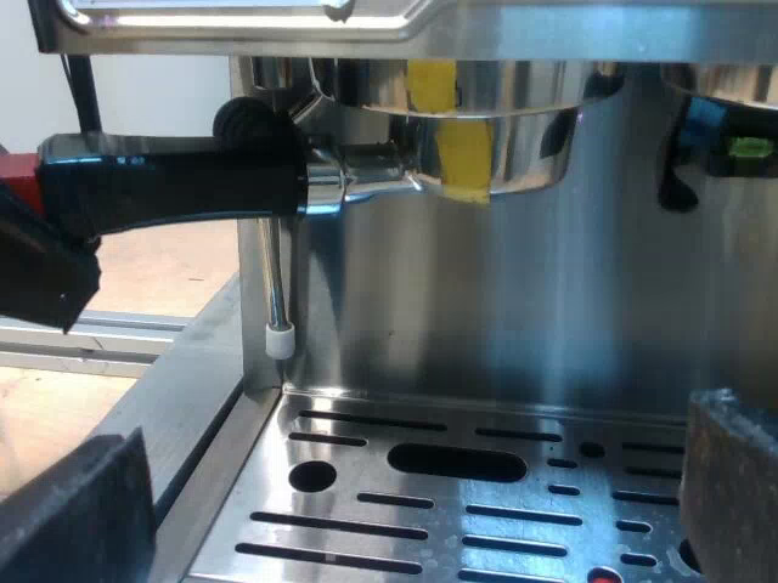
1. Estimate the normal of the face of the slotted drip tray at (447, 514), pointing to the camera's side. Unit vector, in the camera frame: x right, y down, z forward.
x=-0.02, y=-0.90, z=-0.43
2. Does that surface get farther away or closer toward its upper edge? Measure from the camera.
farther away
